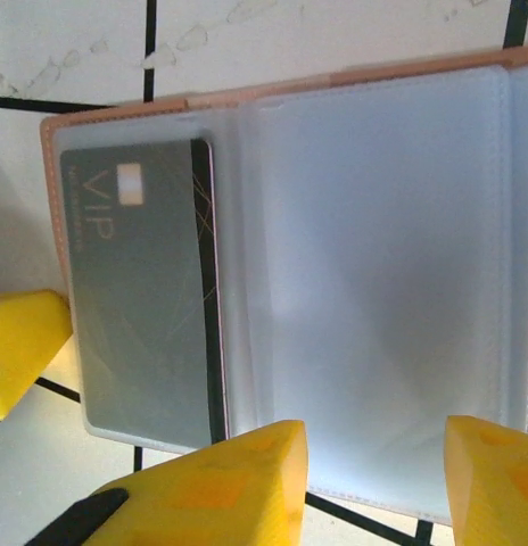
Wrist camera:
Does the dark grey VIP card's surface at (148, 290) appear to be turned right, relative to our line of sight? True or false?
false
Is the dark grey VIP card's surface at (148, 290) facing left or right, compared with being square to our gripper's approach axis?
left
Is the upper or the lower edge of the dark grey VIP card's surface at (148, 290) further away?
lower
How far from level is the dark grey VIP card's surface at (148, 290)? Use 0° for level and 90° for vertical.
1 degree
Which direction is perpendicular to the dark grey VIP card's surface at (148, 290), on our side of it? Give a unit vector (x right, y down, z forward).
(-0.58, 0.13, -0.80)
